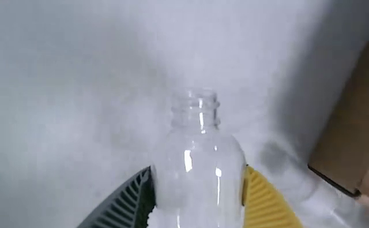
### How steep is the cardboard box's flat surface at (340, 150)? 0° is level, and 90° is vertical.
83°

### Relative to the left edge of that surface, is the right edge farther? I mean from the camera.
Nope

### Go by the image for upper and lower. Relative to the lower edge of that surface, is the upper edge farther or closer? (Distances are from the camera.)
Farther

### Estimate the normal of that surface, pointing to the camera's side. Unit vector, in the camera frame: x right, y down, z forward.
(-0.90, -0.40, -0.18)

